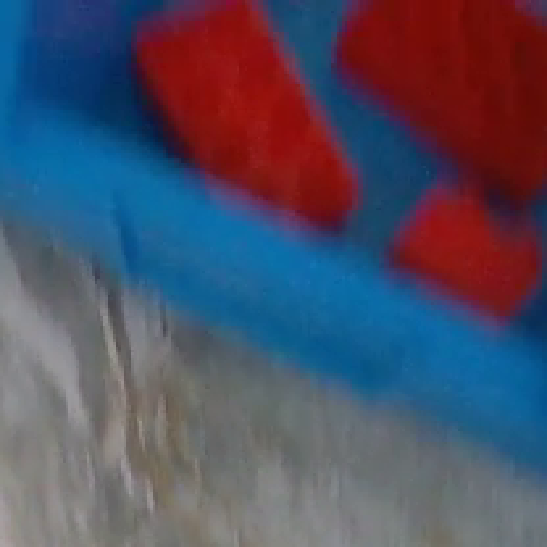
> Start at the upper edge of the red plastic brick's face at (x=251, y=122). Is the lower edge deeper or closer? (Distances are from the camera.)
Closer
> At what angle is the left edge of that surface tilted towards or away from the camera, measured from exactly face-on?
3 degrees towards
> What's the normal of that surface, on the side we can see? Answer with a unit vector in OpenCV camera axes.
x=0.08, y=-0.36, z=-0.93
